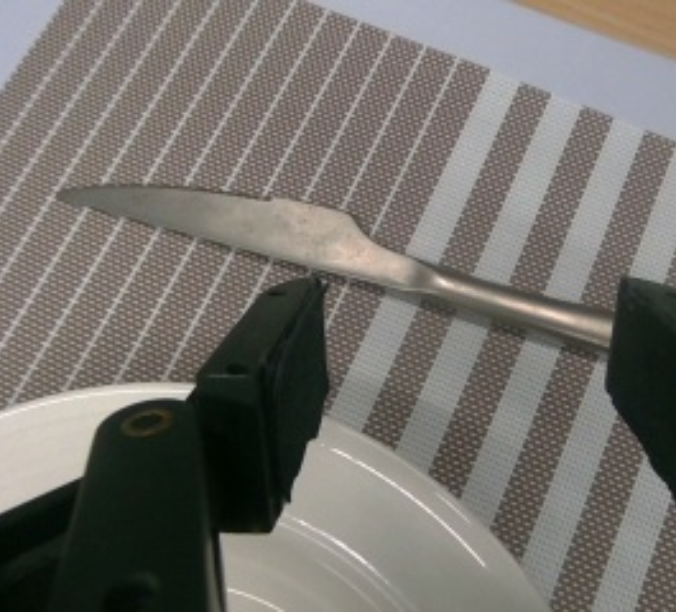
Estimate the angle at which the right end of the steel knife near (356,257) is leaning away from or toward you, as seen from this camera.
toward by 15 degrees
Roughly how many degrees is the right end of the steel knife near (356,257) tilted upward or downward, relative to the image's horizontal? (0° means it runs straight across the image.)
down by 17 degrees
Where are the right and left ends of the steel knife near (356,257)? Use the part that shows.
(612,334) and (63,169)
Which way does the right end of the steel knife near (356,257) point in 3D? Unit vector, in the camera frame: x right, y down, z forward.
(0.93, 0.29, -0.22)
